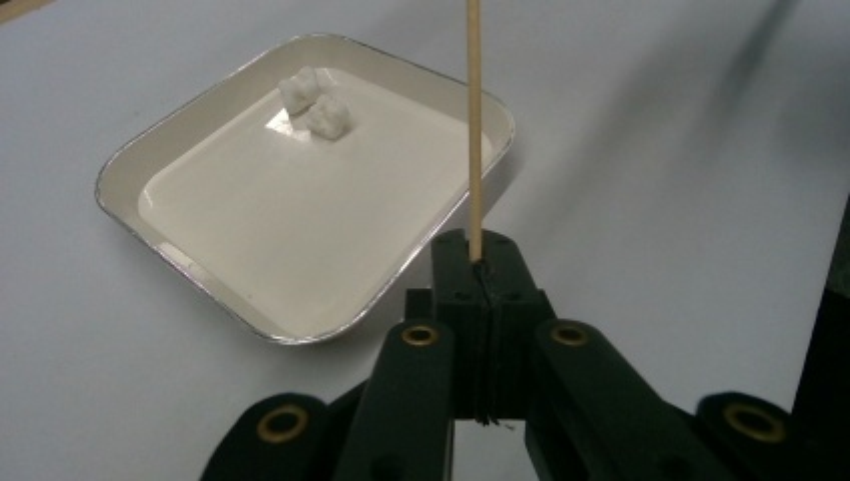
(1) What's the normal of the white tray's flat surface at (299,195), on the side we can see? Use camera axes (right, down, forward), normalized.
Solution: (-0.05, -0.56, -0.83)
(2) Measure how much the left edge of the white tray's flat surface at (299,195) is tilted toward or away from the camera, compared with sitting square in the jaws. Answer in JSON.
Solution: {"direction": "away", "degrees": 3}
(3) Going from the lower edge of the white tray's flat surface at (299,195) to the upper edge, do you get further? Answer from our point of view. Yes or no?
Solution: Yes
